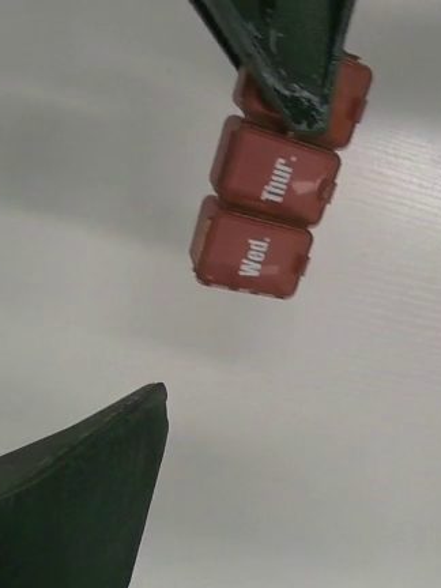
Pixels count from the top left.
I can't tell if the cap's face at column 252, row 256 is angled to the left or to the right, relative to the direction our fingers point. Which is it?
Right

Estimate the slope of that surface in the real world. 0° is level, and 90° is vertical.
30 degrees

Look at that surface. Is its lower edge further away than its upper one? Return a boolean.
True

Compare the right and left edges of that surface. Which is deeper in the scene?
Right

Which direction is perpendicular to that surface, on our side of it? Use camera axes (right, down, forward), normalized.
[0.16, 0.38, -0.91]

